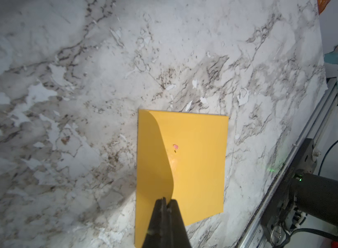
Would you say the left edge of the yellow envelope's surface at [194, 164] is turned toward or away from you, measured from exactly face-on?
Toward.
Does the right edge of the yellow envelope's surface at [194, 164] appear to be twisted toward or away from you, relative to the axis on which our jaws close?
Away.
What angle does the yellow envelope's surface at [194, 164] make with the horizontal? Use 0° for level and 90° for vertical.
1 degree.
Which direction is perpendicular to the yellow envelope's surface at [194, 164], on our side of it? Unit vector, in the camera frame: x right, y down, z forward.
(0.52, 0.05, -0.85)
